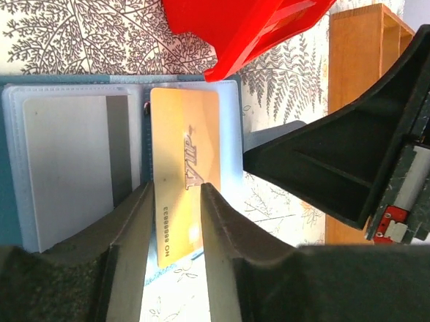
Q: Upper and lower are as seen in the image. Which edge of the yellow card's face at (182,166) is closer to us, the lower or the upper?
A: Upper.
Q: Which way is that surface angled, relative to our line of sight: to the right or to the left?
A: Right.
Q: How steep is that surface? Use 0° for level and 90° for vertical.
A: 2°.
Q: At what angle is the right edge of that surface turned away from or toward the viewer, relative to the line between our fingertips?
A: 48° away.
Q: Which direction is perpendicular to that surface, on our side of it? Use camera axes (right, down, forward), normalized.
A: x=0.81, y=0.09, z=-0.58
